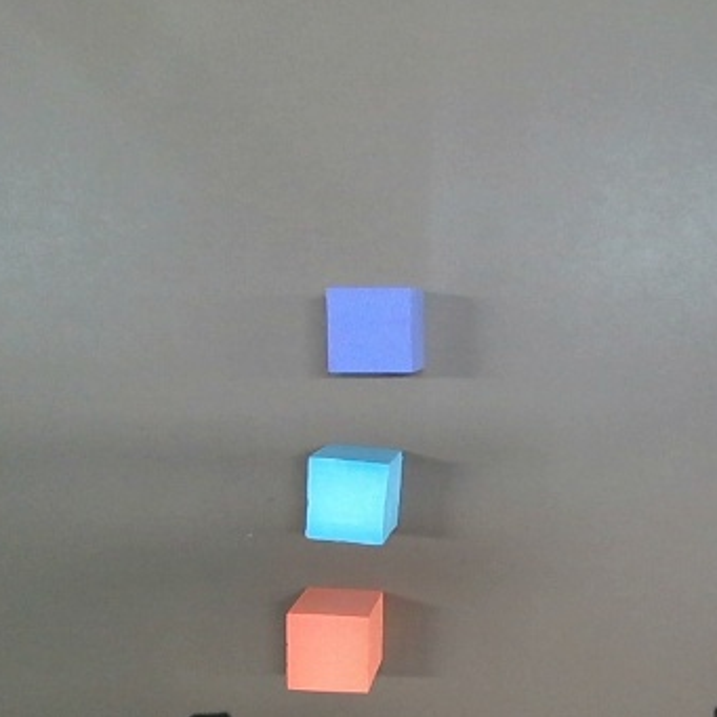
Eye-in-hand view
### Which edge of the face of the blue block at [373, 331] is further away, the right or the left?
Left

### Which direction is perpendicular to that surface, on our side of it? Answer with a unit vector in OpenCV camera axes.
(-0.22, 0.02, -0.98)

